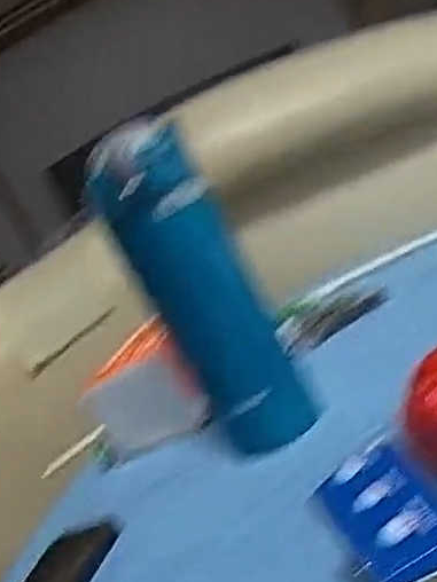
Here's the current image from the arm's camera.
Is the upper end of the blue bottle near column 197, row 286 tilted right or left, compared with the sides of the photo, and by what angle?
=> Left by 27 degrees
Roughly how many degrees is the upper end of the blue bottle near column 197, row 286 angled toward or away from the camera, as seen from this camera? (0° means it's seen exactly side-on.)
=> Toward by 11 degrees
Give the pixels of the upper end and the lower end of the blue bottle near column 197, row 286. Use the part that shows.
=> column 118, row 128 and column 281, row 447
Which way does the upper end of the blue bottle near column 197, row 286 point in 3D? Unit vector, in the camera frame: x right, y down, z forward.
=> x=-0.45, y=-0.87, z=-0.19
